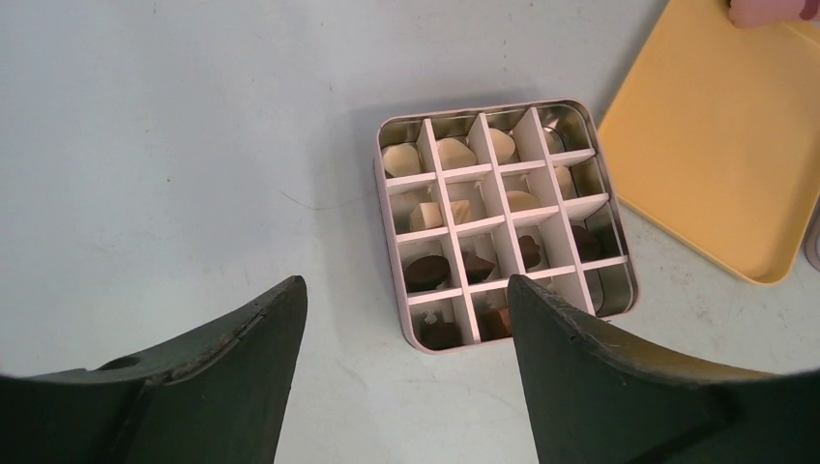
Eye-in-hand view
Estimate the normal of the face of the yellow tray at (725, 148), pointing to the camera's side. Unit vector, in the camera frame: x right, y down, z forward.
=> x=0.11, y=-0.21, z=-0.97
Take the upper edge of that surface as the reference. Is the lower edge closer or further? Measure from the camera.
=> closer
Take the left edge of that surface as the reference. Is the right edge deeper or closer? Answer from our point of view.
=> deeper
